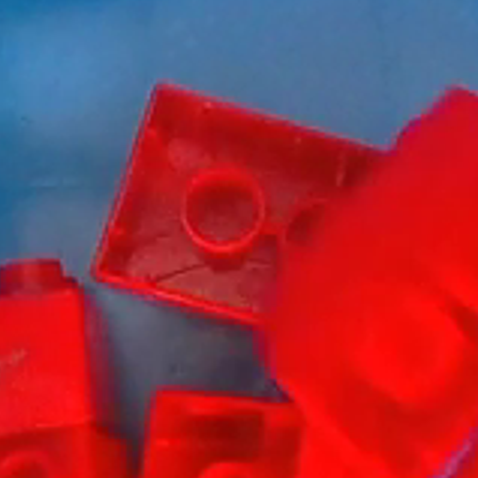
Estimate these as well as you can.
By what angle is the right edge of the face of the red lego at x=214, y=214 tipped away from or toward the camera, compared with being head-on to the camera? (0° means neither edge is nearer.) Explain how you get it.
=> Normal (right, down, forward): (-0.12, -0.16, -0.98)
Result: 8° toward the camera.
